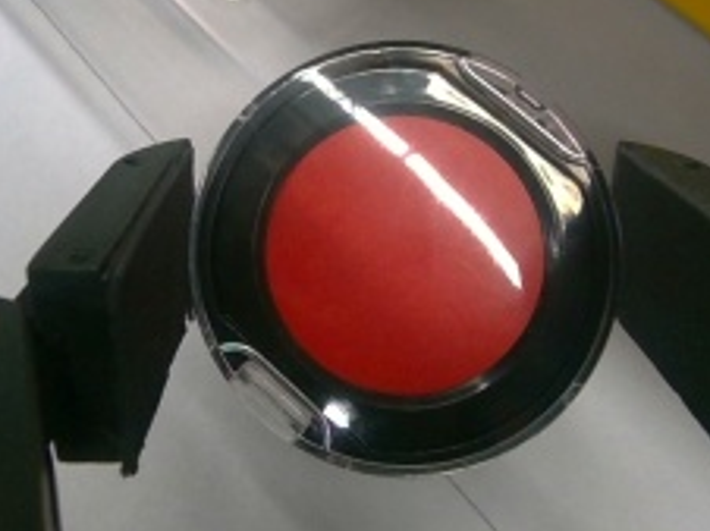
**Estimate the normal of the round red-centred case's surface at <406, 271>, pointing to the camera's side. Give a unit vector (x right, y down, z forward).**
[-0.02, -0.04, -1.00]

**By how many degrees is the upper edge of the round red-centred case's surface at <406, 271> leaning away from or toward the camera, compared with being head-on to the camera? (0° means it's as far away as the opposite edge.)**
2 degrees away from the camera.

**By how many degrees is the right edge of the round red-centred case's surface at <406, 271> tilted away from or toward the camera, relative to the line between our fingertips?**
3 degrees toward the camera.

